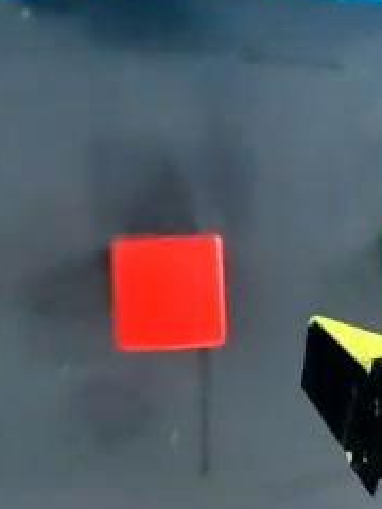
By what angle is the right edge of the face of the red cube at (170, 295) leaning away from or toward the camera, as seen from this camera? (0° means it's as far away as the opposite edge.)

away by 6°

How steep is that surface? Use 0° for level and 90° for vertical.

1°

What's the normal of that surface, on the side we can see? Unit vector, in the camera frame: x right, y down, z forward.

(0.15, -0.02, -0.99)

